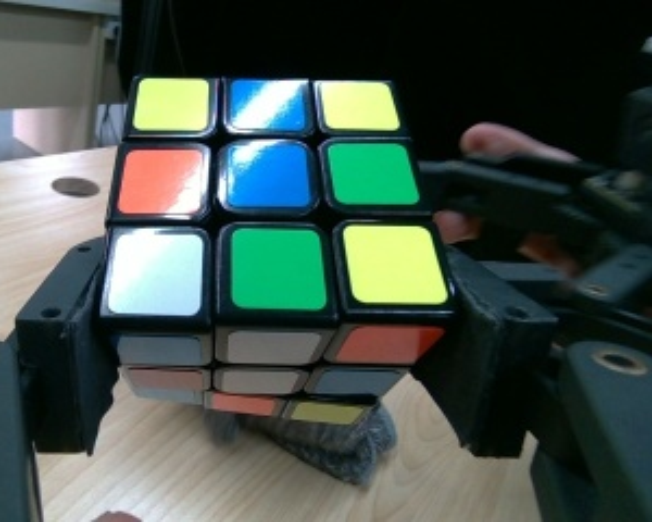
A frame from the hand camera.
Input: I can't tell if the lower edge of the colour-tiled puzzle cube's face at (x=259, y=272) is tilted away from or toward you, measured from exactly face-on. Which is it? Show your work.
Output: Normal (right, down, forward): [0.19, -0.41, -0.89]
Result: toward
